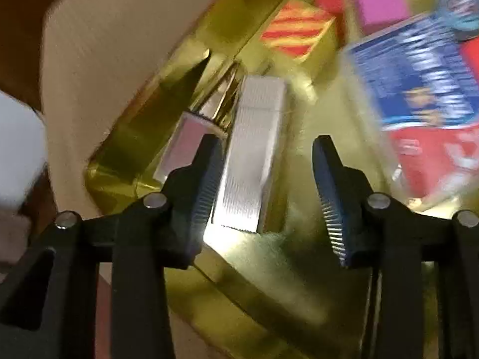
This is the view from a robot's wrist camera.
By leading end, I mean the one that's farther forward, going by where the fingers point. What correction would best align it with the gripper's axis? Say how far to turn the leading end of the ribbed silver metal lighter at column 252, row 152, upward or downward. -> turn it 49 deg downward
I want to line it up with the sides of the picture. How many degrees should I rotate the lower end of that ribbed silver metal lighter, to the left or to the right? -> turn it 13 deg to the right
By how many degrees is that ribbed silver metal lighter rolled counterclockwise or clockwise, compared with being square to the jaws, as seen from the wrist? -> 16 deg clockwise
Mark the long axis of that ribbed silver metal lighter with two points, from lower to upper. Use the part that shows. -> column 234, row 228 and column 269, row 75
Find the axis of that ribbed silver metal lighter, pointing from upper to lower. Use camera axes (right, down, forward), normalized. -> [-0.23, 0.97, -0.03]
